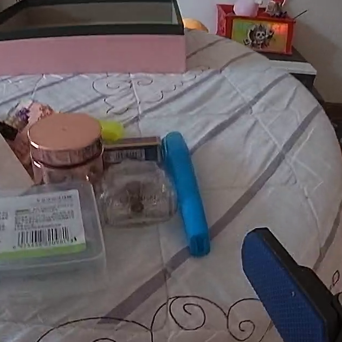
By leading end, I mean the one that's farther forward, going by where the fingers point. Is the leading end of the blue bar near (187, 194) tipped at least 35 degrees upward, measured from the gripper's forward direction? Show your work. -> Ends: upper (171, 132); lower (202, 256)
Axis, lower to upper (right, down, forward): (-0.15, -0.65, 0.75)
Fingers: (-0.20, -0.35, 0.91)
Result: no
